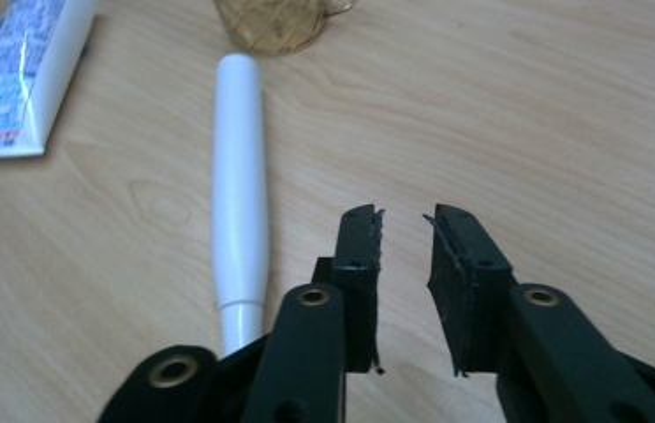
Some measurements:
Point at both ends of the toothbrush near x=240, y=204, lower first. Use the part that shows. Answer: x=245, y=352 and x=236, y=53
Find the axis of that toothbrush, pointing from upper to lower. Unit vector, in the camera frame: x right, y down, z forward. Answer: [0.12, 0.88, -0.45]
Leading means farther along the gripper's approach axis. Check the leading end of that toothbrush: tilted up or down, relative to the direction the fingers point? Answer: Up.
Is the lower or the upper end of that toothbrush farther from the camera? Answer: The upper end.
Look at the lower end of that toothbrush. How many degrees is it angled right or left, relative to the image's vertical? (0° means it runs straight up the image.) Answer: Right by 2°.
